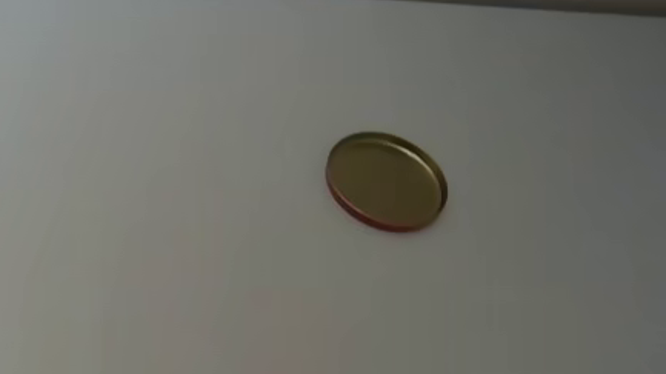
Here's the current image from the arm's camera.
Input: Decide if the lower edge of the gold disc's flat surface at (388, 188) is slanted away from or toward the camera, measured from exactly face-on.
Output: toward the camera
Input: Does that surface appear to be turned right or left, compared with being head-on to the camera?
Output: right
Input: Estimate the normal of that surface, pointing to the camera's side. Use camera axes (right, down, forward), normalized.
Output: [0.41, -0.61, -0.67]
